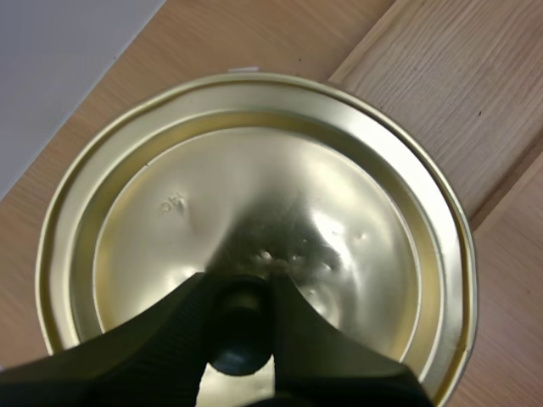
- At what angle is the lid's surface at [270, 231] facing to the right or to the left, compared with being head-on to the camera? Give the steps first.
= Normal (right, down, forward): [-0.02, 0.11, -0.99]
Result: Left by 1 degree
